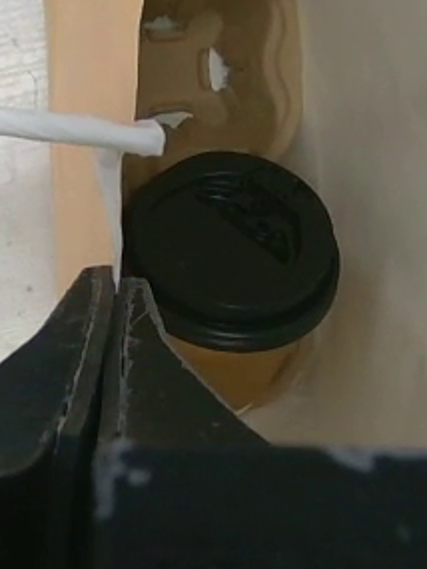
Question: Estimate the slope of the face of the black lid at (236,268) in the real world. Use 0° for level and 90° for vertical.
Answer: 32 degrees

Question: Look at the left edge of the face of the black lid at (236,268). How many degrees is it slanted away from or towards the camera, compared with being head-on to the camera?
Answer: towards by 8 degrees

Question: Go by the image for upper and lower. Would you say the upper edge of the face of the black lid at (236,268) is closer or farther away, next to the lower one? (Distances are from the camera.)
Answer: farther away

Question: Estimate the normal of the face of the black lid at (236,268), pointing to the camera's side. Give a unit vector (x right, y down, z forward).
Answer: x=0.10, y=-0.36, z=-0.93

